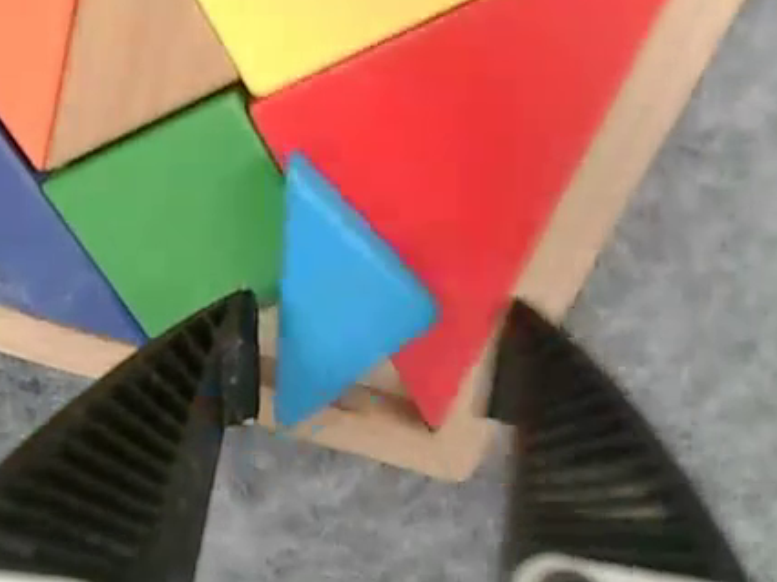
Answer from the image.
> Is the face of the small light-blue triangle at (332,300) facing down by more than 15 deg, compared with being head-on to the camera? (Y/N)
Y
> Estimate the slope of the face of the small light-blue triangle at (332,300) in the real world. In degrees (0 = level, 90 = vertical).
6 deg.
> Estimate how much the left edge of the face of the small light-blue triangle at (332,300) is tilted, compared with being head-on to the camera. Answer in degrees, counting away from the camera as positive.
-6
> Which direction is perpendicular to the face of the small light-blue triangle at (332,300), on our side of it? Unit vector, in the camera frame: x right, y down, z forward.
x=0.15, y=0.50, z=-0.85
